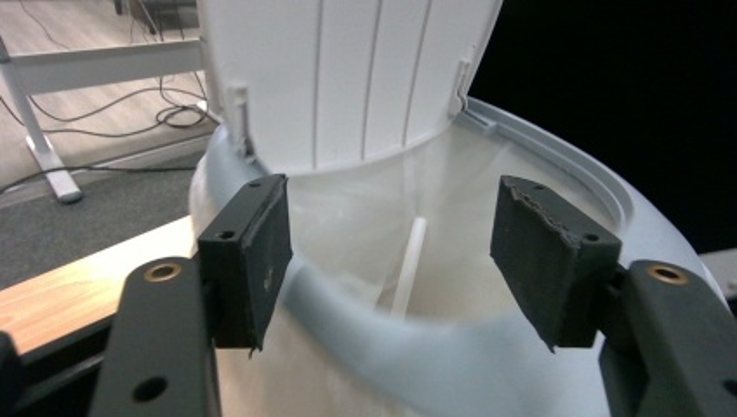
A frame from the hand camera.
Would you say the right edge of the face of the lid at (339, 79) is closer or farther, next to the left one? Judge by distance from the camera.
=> Farther
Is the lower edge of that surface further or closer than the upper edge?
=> Further
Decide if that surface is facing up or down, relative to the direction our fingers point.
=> Down
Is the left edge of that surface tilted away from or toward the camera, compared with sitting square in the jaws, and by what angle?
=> Toward the camera by 36°
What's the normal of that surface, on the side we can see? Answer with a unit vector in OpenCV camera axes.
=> [0.59, 0.55, -0.59]
